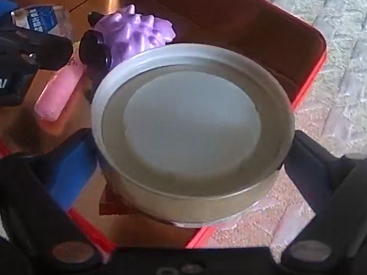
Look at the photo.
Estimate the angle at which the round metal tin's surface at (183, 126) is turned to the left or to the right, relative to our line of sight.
3 degrees left
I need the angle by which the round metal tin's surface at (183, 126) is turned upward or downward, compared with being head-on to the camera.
34 degrees up
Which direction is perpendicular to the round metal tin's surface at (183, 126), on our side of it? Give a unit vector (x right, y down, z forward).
x=-0.04, y=-0.54, z=-0.84
